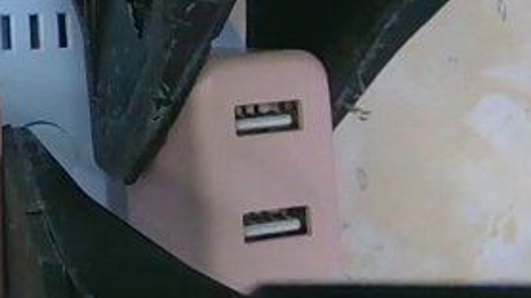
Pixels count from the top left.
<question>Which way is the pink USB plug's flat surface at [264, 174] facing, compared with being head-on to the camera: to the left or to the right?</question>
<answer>right</answer>
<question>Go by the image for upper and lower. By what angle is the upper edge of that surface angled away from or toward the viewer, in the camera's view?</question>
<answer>8 deg toward</answer>
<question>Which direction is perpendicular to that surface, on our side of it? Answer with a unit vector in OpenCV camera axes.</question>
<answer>x=0.47, y=0.09, z=-0.88</answer>
